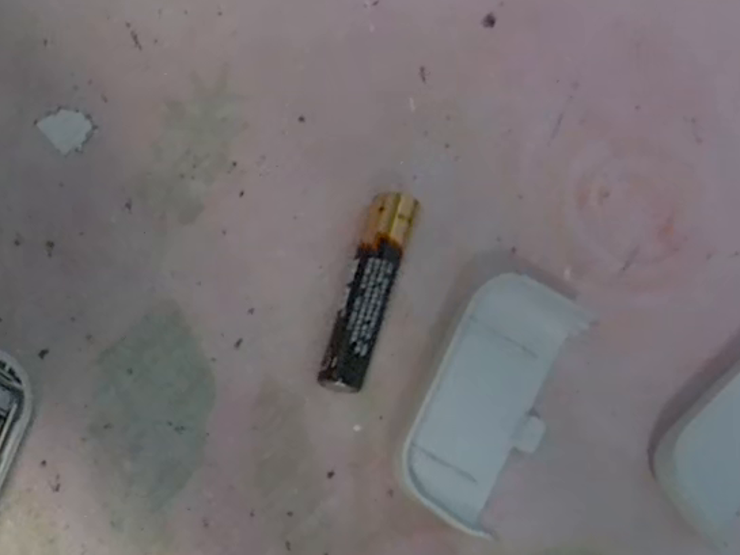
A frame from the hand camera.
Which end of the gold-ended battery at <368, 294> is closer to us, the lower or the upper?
the lower end
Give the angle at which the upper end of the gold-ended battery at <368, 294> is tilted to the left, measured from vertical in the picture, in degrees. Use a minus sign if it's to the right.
-17
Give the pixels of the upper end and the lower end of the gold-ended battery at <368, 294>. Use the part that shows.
<399, 192> and <338, 388>
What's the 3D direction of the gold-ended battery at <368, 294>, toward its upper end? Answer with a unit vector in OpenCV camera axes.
[0.24, -0.92, 0.32]
